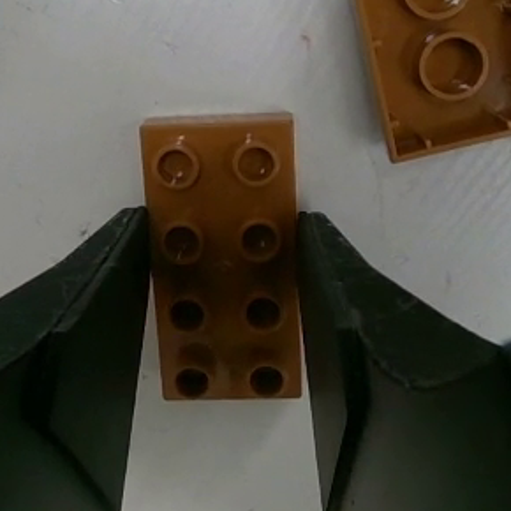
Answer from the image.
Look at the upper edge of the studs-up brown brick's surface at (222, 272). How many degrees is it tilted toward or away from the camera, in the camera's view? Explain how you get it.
Normal (right, down, forward): (-0.03, 0.36, -0.93)
Result: toward by 23 deg
